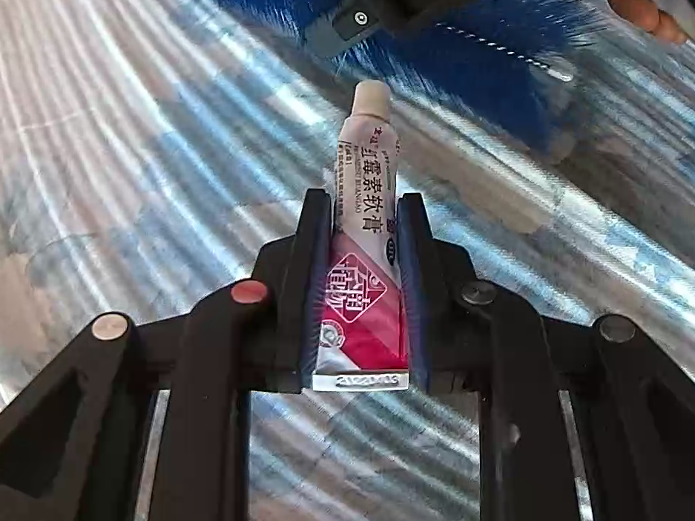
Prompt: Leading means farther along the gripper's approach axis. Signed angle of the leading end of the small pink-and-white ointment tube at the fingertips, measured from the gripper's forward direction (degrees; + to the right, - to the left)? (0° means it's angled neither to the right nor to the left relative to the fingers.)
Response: 3

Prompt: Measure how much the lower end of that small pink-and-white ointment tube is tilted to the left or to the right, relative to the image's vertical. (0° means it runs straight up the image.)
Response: Left by 2 degrees

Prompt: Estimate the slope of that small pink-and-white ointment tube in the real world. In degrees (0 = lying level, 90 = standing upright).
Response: 9 degrees

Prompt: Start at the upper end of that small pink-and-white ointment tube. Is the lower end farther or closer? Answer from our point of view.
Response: Closer

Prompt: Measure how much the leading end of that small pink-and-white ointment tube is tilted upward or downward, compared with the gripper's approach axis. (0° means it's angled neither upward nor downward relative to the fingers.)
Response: Up by 27 degrees

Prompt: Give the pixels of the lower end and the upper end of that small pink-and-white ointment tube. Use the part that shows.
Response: (359, 392) and (369, 79)

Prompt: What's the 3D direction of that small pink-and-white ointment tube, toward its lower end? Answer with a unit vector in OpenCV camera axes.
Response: (-0.05, 0.89, -0.45)

